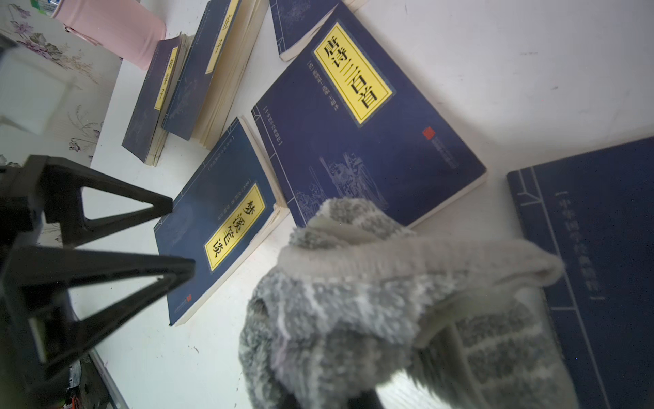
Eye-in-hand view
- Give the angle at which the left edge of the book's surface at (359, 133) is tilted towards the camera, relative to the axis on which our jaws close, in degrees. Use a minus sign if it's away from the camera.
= -29
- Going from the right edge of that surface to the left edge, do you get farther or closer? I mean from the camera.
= Farther
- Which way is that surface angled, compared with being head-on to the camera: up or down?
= Up
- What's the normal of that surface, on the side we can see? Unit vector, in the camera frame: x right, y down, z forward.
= (-0.47, -0.14, -0.87)
